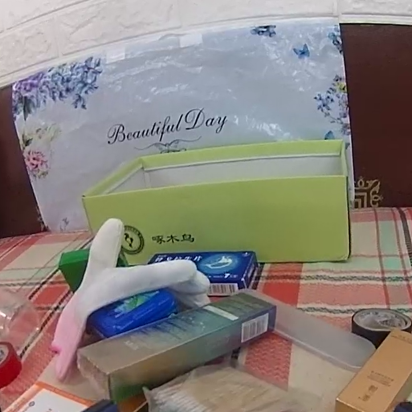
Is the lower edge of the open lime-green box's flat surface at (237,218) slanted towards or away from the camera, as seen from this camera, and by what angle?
25 deg away
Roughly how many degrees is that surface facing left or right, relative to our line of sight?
13 deg left
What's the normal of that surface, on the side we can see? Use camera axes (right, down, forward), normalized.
(-0.27, 0.39, -0.88)
